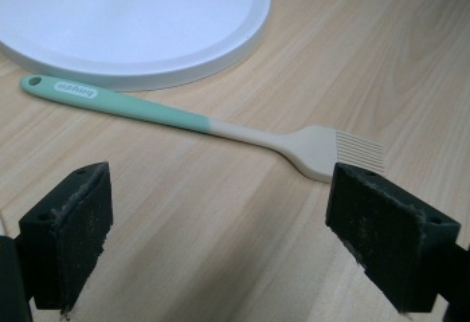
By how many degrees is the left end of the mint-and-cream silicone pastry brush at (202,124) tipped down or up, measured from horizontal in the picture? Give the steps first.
Ends: left (20,81); right (384,168)
Result: 13 degrees up

